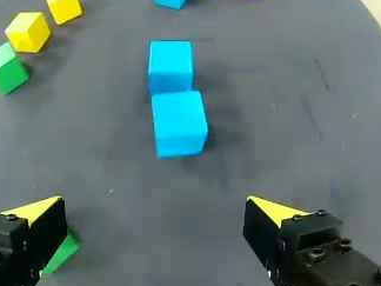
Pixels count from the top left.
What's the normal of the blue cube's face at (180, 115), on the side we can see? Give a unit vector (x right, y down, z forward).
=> x=0.08, y=-0.40, z=-0.91
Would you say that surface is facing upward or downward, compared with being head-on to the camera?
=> Up.
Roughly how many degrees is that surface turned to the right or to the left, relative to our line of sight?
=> Right by 3°.
